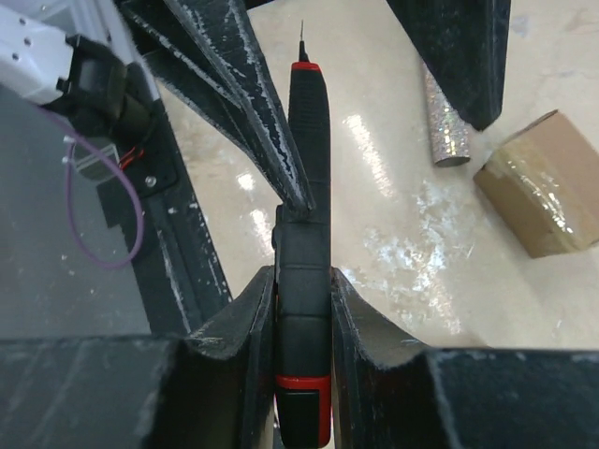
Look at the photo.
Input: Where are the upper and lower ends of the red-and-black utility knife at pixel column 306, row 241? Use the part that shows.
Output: column 315, row 40 and column 297, row 448
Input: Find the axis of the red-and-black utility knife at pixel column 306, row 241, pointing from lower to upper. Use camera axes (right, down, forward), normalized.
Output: x=0.05, y=-0.92, z=0.40
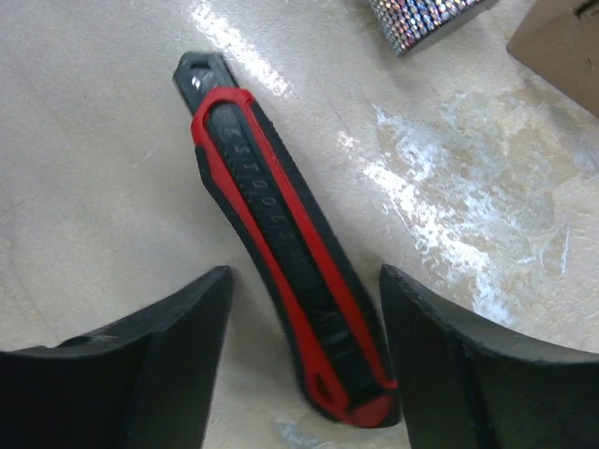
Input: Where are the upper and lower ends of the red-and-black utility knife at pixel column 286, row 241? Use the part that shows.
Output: column 191, row 51 and column 381, row 431
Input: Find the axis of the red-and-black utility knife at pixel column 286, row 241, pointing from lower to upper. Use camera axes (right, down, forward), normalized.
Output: x=-0.44, y=-0.89, z=-0.09
